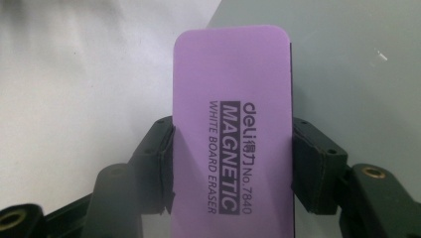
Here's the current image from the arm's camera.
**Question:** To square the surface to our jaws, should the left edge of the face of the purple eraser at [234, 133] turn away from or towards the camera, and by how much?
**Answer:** turn it 8° towards the camera

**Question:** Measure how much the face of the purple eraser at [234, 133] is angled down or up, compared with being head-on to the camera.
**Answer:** 3° up

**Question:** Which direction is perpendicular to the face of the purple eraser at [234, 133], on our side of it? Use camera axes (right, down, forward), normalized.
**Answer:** (-0.12, -0.11, -0.99)

